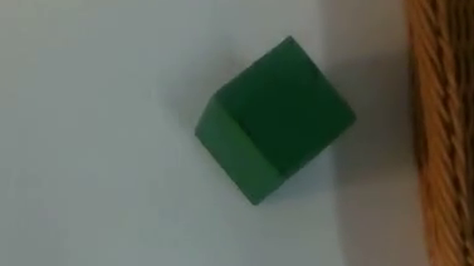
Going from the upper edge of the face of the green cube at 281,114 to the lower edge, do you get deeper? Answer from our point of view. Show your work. Normal (right, down, forward): (0.22, -0.37, -0.90)
Result: no
